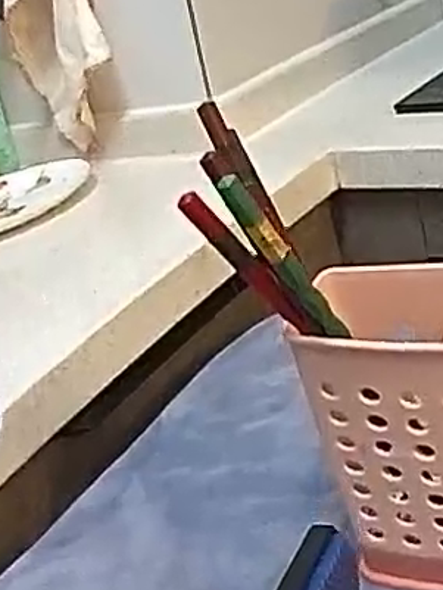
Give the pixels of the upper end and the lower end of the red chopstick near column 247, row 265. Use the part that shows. column 183, row 194 and column 313, row 335
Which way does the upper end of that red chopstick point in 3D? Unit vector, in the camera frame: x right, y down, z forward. (-0.63, -0.62, -0.47)
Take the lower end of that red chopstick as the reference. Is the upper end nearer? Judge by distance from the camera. Yep.
